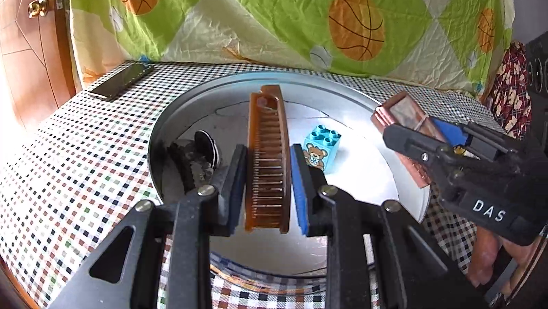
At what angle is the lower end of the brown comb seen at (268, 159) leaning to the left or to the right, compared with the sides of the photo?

1 deg to the left

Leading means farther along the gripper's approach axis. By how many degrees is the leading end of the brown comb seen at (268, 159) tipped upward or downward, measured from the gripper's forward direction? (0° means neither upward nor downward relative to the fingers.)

37 deg upward

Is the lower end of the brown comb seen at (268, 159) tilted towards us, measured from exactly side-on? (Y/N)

Y

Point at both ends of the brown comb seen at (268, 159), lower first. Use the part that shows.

(266, 233) and (269, 85)

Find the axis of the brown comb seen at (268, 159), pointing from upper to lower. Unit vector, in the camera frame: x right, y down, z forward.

[-0.01, 0.93, -0.37]

